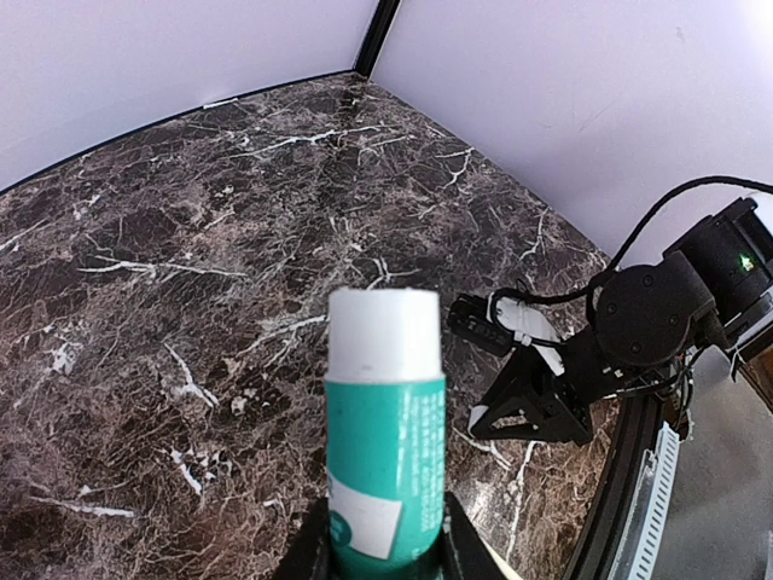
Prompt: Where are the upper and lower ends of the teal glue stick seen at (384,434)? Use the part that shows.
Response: (380,289) and (387,579)

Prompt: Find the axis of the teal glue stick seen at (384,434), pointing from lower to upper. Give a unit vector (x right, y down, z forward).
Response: [-0.03, -0.99, 0.15]

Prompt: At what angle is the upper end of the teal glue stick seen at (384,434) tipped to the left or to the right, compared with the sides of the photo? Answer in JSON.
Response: {"direction": "left", "degrees": 1}

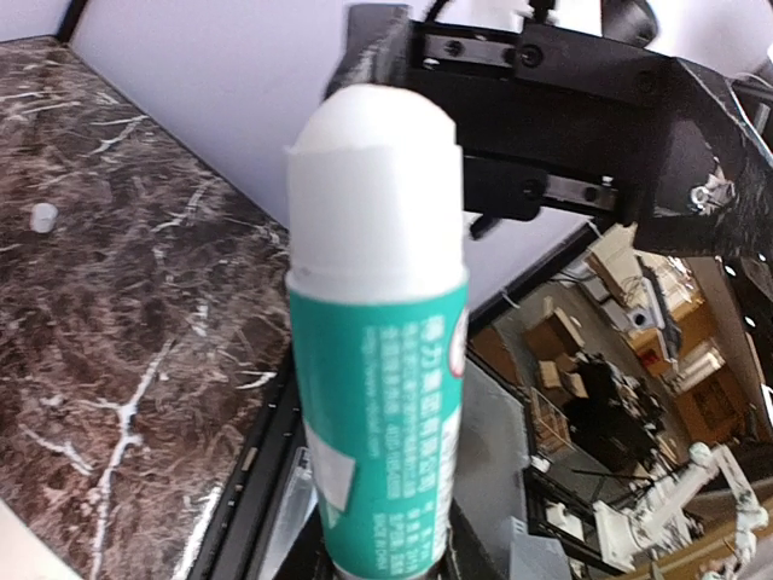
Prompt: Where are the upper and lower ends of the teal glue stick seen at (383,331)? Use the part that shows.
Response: (372,84) and (393,579)

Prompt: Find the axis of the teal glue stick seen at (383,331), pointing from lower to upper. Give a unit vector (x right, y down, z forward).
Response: [-0.04, -0.96, -0.27]

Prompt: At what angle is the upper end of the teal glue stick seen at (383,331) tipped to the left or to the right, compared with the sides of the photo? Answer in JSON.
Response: {"direction": "left", "degrees": 2}

